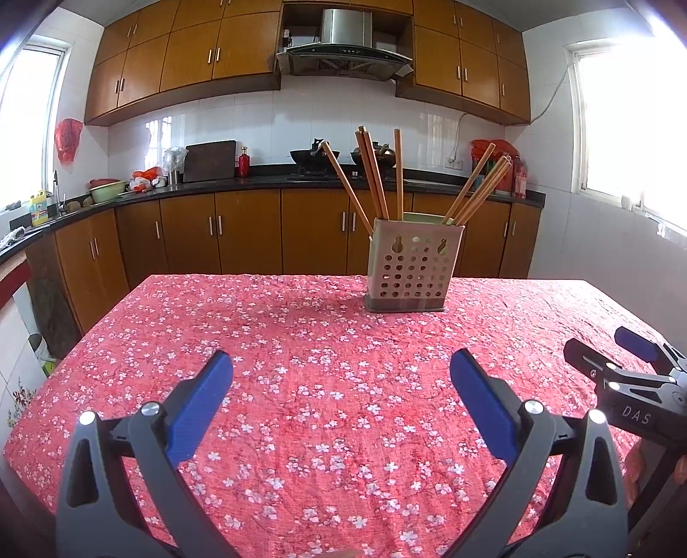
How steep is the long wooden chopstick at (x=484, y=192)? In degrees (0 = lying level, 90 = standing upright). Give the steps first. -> Ends: upper (x=510, y=158); lower (x=457, y=225)
Axis, lower to upper (right, down, forward): (0.51, -0.69, -0.52)
Up: (0.05, -0.91, -0.40)
Result: 60 degrees
